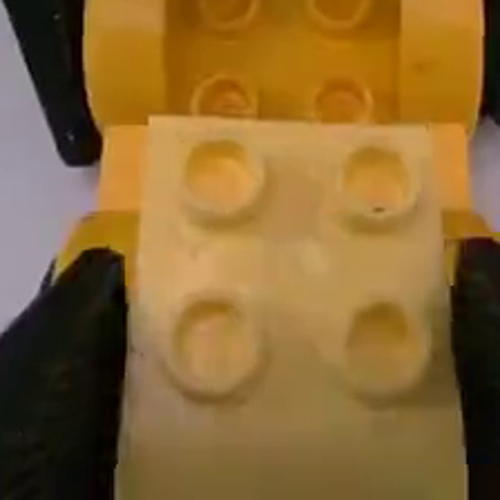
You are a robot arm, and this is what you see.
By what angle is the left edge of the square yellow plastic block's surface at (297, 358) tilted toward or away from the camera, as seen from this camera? toward by 4 degrees
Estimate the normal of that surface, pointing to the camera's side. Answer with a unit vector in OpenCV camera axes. x=0.01, y=-0.16, z=-0.99
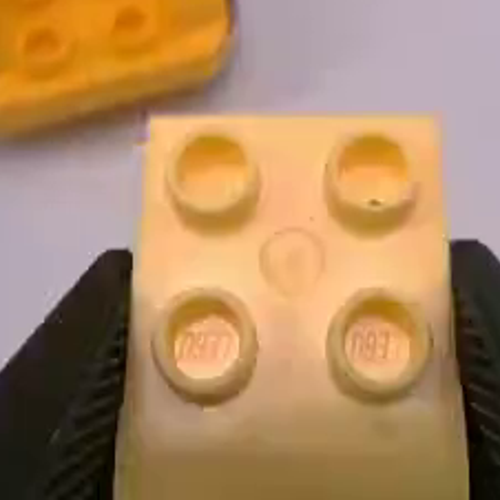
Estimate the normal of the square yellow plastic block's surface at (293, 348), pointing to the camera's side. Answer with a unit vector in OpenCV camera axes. x=-0.03, y=-0.26, z=-0.96
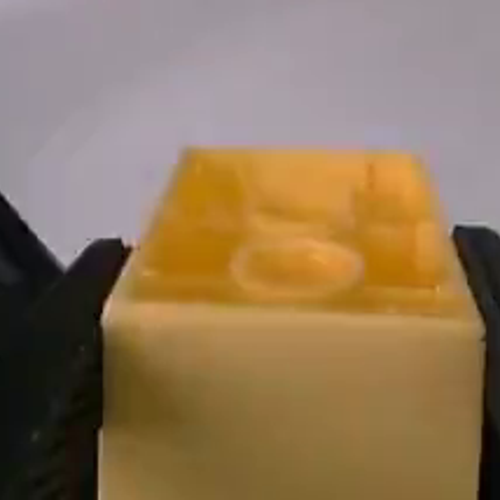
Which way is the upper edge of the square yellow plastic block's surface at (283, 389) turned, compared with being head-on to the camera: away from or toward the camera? toward
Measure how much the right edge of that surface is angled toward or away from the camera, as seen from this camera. toward by 3 degrees
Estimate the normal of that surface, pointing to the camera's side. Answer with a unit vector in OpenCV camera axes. x=-0.07, y=0.45, z=-0.89
